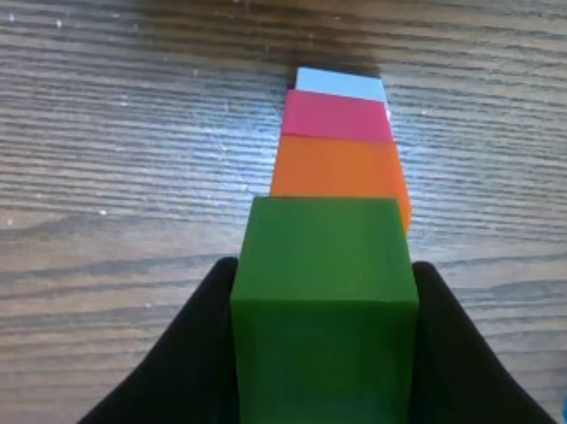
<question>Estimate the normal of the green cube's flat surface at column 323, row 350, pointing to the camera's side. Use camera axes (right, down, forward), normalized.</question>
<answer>[-0.05, 0.48, -0.88]</answer>
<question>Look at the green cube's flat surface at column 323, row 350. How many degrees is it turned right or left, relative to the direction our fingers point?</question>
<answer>1 deg right</answer>
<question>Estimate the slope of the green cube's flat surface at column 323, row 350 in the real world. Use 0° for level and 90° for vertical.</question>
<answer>3 deg</answer>
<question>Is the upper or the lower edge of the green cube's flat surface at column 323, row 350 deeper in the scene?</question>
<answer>lower</answer>
